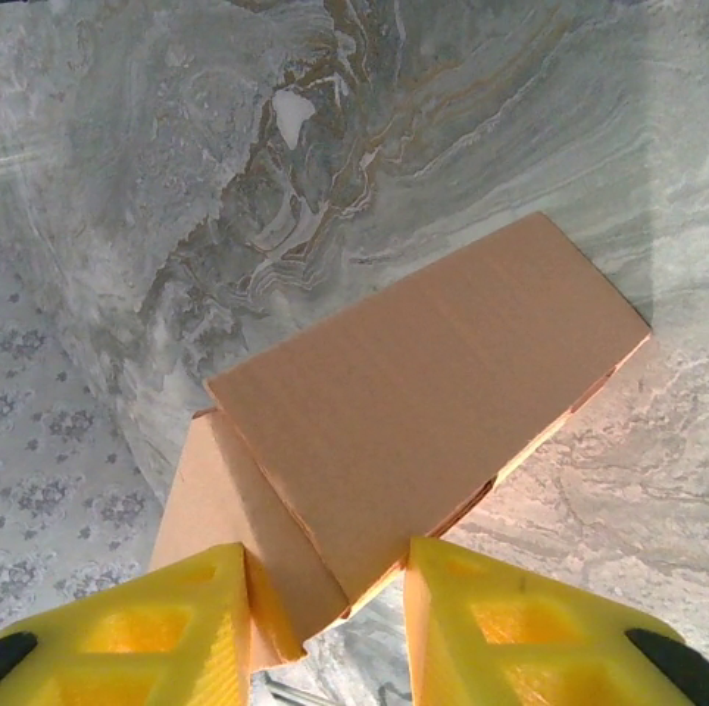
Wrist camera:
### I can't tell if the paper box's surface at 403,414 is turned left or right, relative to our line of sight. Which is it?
Right.

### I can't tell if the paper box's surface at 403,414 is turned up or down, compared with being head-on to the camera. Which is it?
Up.

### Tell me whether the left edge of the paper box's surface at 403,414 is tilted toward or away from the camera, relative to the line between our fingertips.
Toward.

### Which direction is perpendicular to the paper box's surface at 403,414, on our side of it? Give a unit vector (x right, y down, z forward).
[0.37, -0.46, -0.81]

